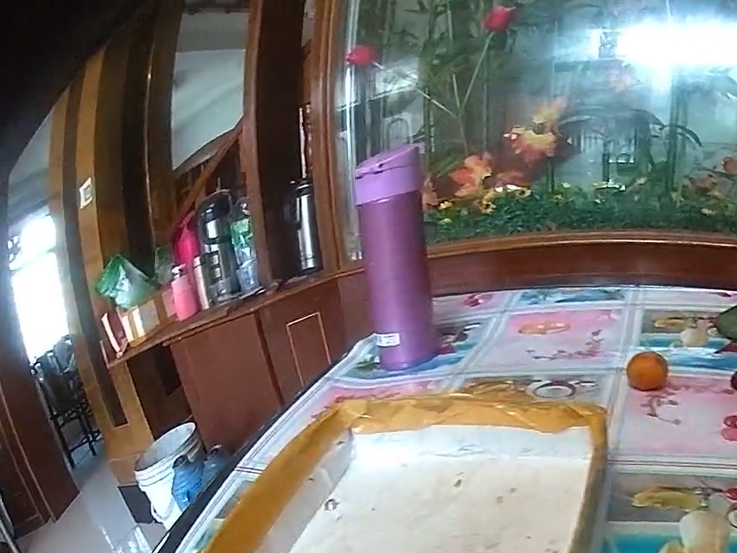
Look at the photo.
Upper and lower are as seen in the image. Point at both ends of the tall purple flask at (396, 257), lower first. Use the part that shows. (413, 366) and (386, 150)
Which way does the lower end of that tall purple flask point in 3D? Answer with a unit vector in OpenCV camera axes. (0.22, 0.96, 0.14)
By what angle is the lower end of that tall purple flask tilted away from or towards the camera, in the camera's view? Away by 7 deg.
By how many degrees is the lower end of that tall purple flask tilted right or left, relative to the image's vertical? Right by 7 deg.
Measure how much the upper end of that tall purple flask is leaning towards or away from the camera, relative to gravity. 0 deg.
